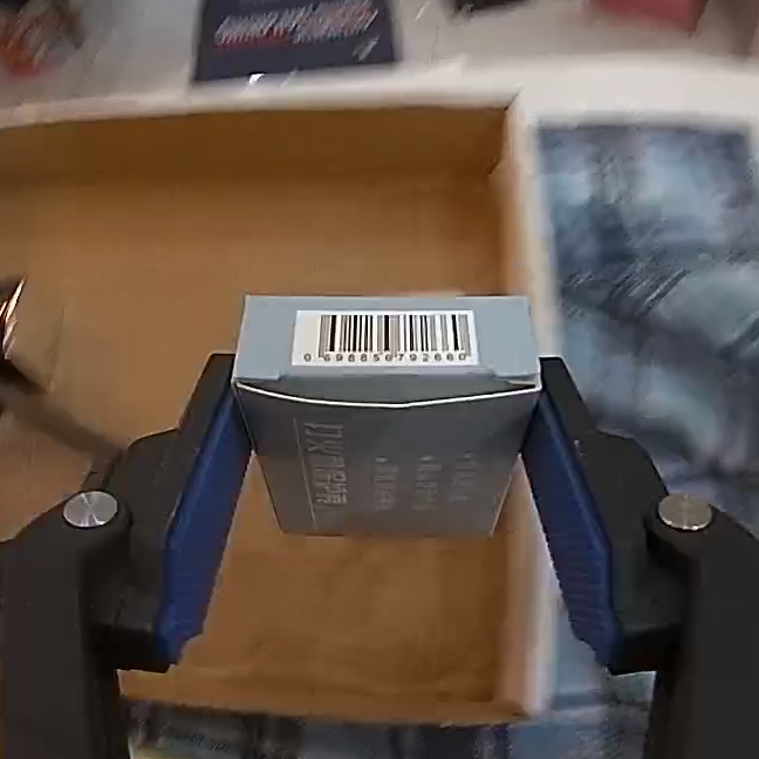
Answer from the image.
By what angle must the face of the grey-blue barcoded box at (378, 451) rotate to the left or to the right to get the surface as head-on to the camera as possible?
turn it 3 deg right
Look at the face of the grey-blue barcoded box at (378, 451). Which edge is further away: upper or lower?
lower
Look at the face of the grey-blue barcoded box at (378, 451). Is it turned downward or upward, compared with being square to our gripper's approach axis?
down
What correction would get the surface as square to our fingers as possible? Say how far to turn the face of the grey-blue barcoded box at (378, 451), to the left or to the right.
turn it 2 deg right
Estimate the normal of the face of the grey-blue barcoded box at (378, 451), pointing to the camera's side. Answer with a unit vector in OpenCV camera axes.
[-0.03, 0.78, -0.62]
